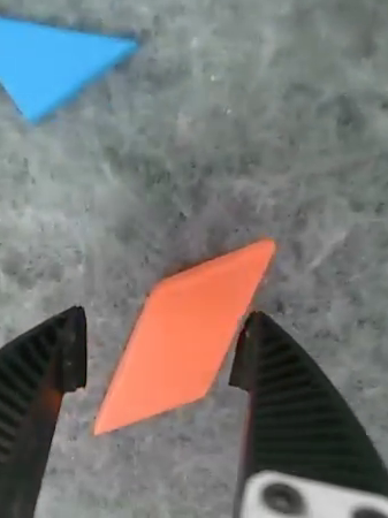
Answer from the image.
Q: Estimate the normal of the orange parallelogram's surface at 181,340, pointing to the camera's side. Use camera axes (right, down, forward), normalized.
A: (0.15, 0.30, -0.94)
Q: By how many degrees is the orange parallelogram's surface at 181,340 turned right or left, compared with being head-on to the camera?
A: 8 deg right
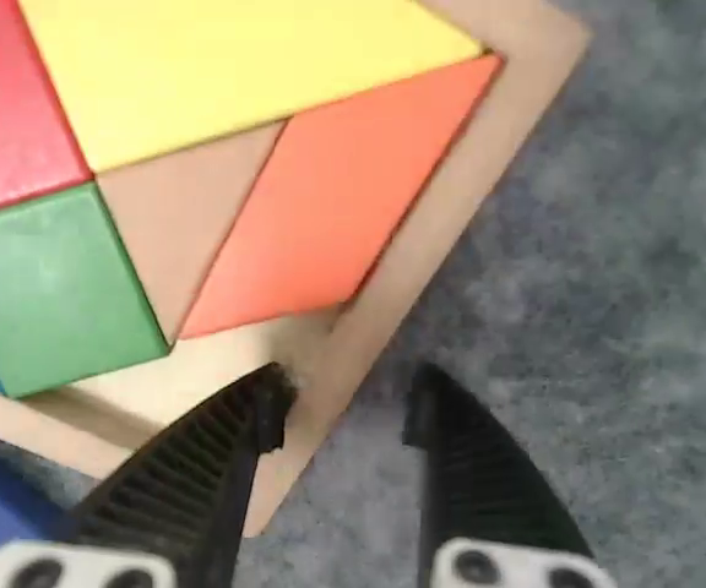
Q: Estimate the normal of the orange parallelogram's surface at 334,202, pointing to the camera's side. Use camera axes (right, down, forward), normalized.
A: (0.07, 0.38, -0.92)
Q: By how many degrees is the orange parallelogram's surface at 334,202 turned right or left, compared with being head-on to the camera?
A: 2 deg right
